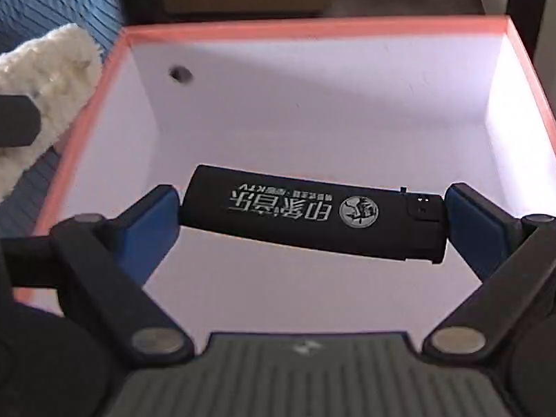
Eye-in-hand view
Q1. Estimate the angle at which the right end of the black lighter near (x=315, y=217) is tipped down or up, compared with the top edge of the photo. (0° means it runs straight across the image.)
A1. 9 degrees down

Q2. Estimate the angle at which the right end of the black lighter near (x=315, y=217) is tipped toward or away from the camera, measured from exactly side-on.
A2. 6 degrees toward the camera

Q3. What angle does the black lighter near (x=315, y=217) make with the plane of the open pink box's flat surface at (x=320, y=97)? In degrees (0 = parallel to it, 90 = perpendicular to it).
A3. 8 degrees

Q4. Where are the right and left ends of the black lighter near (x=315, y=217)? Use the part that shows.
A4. (x=448, y=235) and (x=182, y=193)

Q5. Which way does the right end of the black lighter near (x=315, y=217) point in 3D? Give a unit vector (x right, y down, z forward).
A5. [0.97, 0.16, -0.17]

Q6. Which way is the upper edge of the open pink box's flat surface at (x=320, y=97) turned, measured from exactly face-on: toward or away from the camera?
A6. toward the camera

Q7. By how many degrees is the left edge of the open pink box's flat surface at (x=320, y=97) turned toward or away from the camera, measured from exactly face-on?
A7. 3 degrees away from the camera

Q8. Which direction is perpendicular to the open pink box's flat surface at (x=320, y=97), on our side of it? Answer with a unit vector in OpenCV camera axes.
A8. [-0.10, 0.75, -0.65]

